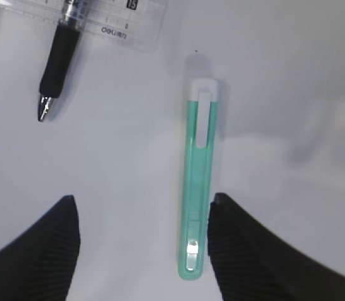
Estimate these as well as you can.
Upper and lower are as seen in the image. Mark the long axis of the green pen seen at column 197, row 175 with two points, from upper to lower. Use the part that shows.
column 204, row 78 and column 190, row 280

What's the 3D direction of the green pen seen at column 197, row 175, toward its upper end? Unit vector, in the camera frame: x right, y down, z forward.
[0.04, -0.93, -0.36]

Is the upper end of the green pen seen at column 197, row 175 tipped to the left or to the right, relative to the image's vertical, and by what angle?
to the right by 4°

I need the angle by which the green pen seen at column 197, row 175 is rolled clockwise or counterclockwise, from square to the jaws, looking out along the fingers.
0°

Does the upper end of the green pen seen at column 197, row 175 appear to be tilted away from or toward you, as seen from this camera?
toward me

